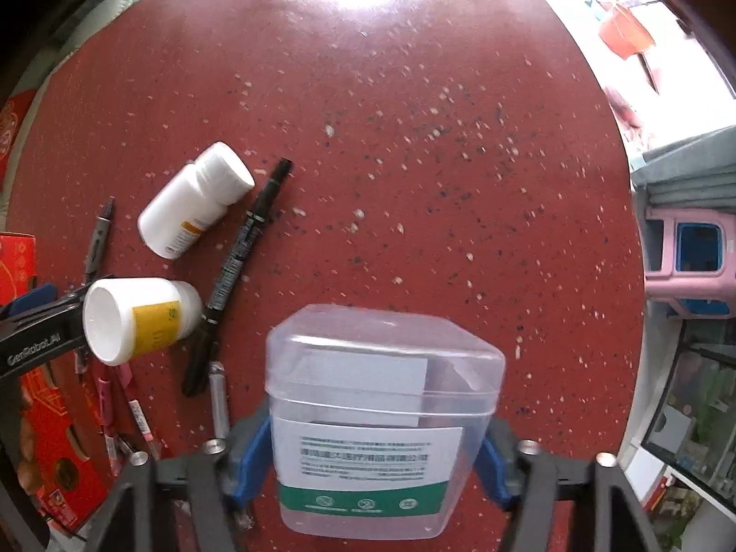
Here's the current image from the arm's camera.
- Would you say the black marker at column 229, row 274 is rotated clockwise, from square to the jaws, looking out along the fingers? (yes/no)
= Yes.
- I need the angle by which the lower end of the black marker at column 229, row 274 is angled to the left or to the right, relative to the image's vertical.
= 23° left.
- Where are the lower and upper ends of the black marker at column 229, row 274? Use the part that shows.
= column 189, row 396 and column 289, row 159
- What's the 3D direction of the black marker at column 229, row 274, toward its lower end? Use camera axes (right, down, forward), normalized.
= (-0.46, 0.89, -0.02)
